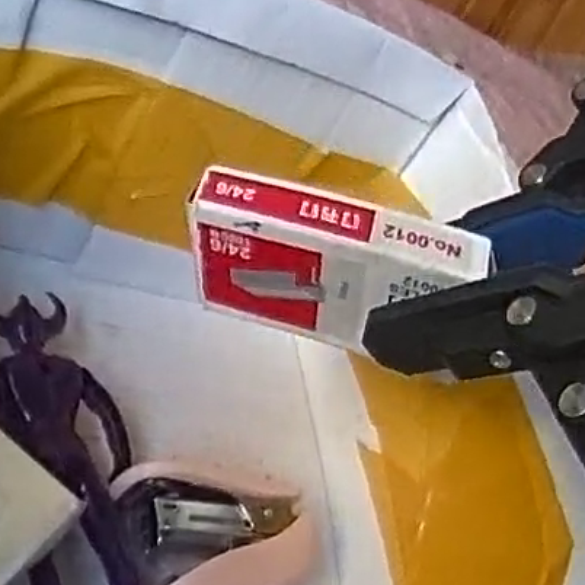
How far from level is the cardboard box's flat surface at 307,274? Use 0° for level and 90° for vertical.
81 degrees.
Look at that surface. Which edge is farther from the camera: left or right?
Left.
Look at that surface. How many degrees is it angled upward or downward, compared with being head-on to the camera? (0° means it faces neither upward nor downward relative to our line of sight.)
44 degrees down.
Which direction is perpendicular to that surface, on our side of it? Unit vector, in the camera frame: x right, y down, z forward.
[-0.24, 0.69, -0.68]
